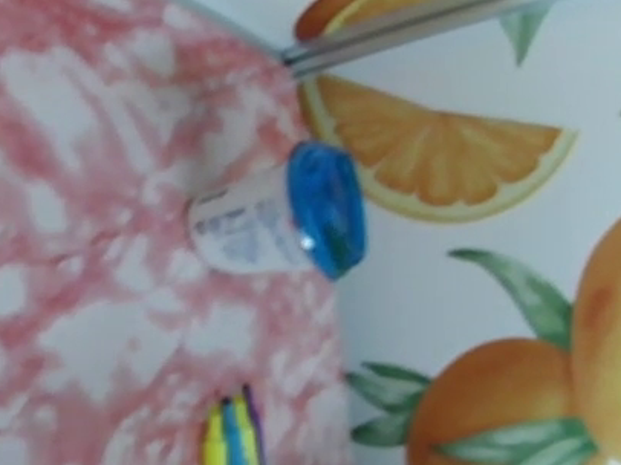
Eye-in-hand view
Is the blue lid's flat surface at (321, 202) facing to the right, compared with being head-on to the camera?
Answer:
yes
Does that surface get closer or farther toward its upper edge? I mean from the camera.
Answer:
farther
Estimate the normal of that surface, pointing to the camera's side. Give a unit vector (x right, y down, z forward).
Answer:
[0.77, -0.19, -0.61]
